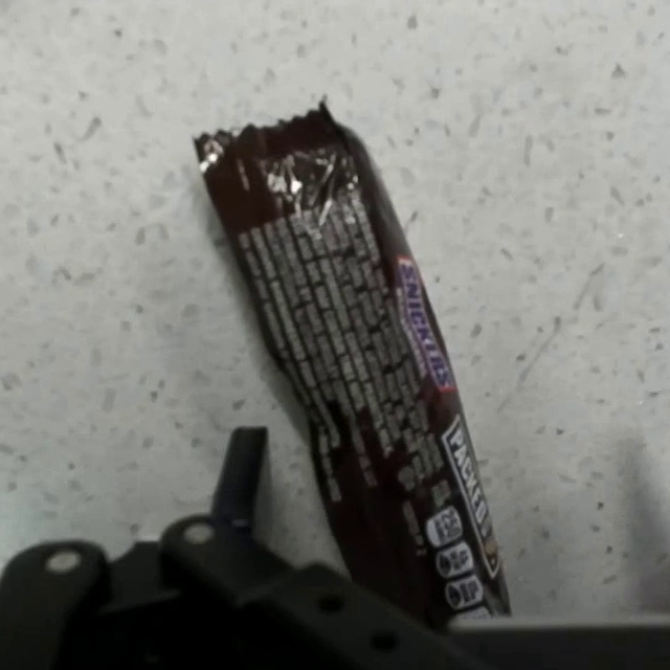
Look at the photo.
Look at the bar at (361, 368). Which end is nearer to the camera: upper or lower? The upper end
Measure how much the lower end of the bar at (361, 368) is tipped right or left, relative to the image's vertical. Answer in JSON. {"direction": "right", "degrees": 19}
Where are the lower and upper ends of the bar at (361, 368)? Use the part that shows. (454, 631) and (269, 108)
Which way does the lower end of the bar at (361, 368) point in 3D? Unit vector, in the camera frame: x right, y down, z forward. [0.33, 0.92, 0.20]
